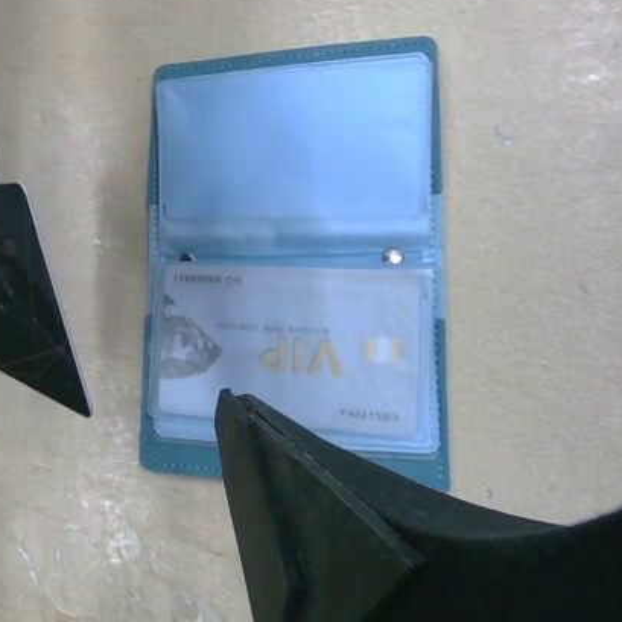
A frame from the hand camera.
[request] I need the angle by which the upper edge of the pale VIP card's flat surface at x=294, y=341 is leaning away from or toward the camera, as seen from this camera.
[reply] 1 degree away from the camera
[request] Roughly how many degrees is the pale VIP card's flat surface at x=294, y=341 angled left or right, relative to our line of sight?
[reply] 5 degrees left
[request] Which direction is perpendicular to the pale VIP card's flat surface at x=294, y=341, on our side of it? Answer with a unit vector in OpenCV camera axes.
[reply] [-0.06, -0.06, -1.00]
